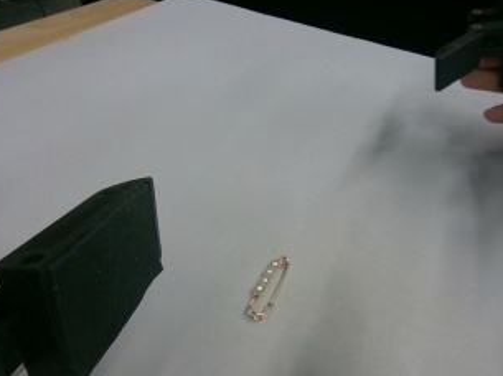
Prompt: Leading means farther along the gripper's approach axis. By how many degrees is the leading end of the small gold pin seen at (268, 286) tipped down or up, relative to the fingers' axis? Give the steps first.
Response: Ends: upper (283, 255); lower (252, 319)
Axis, lower to upper (right, down, forward): x=0.42, y=-0.61, z=0.67
Fingers: x=0.13, y=-0.34, z=0.93
Result: up by 20°

